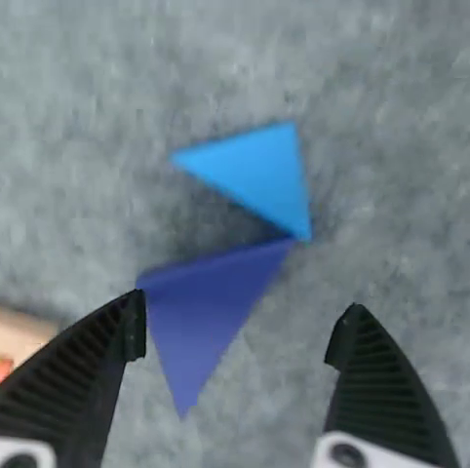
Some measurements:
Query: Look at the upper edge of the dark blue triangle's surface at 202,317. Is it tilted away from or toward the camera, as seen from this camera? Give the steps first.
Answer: Normal (right, down, forward): x=0.18, y=0.27, z=-0.95
Result: toward
